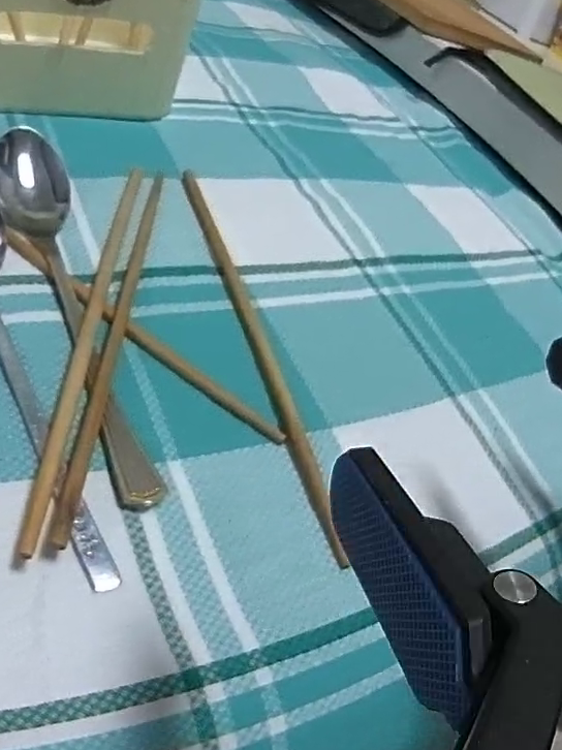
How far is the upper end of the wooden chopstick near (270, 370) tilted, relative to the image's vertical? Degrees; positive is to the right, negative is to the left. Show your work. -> Ends: upper (185, 173); lower (345, 569)
Result: -22
